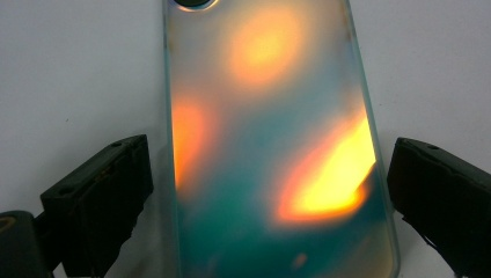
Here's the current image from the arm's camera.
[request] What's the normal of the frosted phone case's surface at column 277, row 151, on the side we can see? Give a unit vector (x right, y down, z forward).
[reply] [0.01, -0.21, -0.98]
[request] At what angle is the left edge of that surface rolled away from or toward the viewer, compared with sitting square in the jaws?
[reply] 0 degrees
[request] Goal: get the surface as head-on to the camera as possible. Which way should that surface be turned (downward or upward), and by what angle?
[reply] turn it down by 9 degrees
